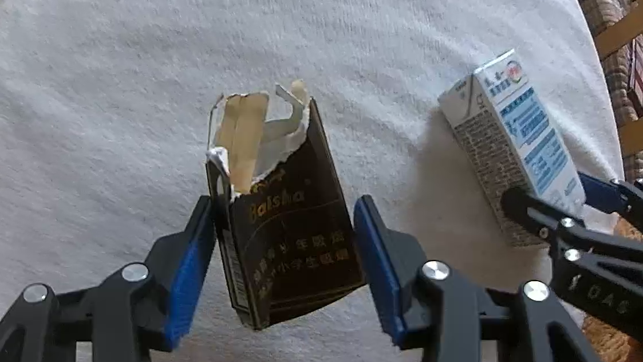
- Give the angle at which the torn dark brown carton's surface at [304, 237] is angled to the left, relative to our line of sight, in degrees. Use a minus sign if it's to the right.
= -6
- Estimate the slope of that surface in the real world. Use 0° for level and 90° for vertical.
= 20°
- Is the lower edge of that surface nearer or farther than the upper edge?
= Farther
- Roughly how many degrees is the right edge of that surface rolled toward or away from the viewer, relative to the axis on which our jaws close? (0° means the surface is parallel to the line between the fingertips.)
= 2° away
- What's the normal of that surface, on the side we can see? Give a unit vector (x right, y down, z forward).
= (0.15, 0.16, -0.98)
